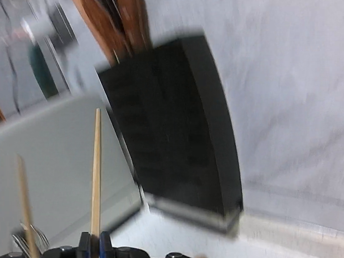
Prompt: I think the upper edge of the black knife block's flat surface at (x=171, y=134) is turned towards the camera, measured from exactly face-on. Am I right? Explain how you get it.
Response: Normal (right, down, forward): x=-0.60, y=0.39, z=-0.70
Result: yes

